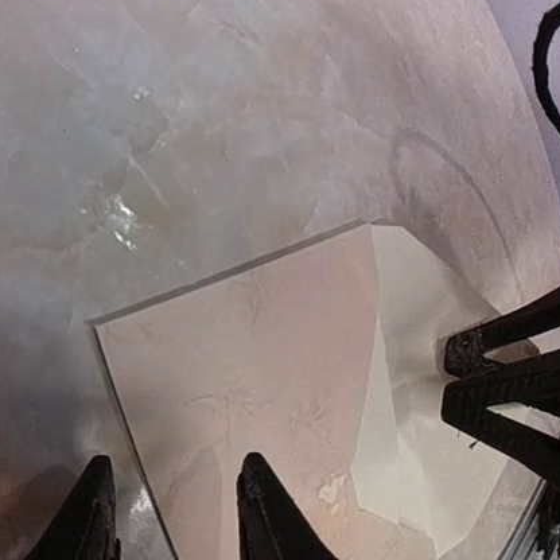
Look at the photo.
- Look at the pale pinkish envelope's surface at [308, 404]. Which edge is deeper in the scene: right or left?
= the right edge
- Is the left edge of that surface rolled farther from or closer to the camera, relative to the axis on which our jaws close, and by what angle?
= closer to the camera by 31°
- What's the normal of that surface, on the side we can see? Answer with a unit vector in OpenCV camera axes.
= x=0.69, y=-0.13, z=-0.72
